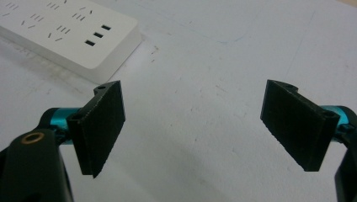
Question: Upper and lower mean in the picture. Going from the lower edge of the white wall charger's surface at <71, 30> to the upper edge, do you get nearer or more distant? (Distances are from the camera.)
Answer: More distant.

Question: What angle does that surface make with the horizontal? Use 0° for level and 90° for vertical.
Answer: 1°.

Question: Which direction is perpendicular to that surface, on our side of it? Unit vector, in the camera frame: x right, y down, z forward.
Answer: (0.02, -0.46, -0.89)

